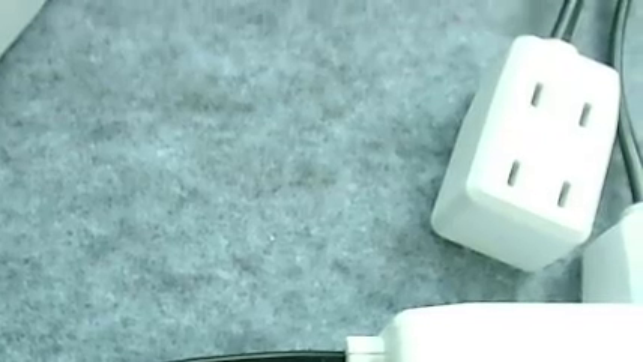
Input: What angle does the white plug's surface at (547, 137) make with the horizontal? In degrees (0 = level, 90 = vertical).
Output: 2°.
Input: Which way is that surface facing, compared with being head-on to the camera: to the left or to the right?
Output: To the right.
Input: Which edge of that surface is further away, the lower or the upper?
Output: The upper edge.
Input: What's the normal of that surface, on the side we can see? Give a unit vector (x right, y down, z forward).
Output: (0.27, -0.47, -0.84)
